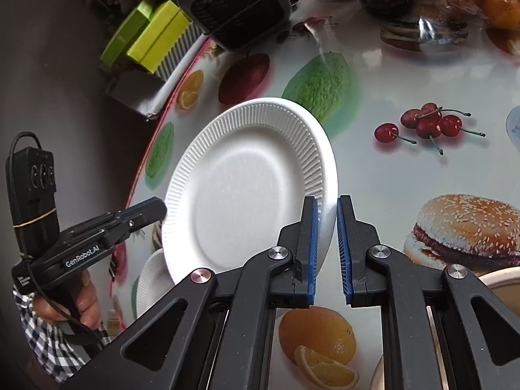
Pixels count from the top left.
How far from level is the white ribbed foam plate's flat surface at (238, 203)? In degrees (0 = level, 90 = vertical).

3 degrees

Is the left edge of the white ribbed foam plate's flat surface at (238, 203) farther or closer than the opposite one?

Farther

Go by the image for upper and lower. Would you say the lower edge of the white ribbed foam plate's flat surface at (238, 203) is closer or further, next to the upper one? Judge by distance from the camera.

Closer

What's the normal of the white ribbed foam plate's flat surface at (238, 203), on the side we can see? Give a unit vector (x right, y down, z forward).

x=-0.62, y=-0.25, z=-0.74

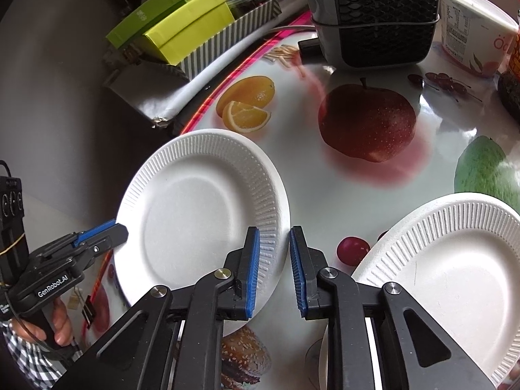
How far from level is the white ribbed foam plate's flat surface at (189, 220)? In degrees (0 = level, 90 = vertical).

4 degrees

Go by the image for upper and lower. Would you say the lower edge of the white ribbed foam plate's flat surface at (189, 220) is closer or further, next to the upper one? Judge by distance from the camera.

Closer

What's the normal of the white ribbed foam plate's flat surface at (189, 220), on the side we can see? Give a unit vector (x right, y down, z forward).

x=-0.34, y=-0.30, z=-0.89

